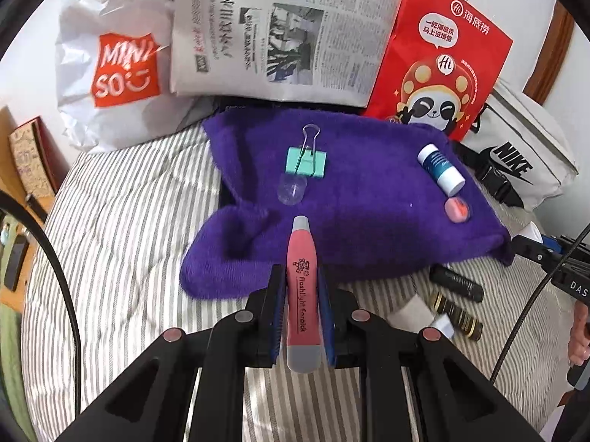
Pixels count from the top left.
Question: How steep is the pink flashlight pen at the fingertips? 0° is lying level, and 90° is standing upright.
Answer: 4°

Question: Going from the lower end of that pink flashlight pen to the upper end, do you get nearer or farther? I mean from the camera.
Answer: farther

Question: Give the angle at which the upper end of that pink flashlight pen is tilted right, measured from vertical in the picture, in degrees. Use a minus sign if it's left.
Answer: -2

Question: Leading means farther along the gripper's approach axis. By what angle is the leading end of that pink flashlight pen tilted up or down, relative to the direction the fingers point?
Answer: 42° up

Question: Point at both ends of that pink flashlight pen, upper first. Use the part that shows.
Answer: (300, 215) and (304, 373)

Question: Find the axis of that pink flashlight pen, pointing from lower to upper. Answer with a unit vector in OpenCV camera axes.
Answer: (-0.01, -0.86, 0.50)

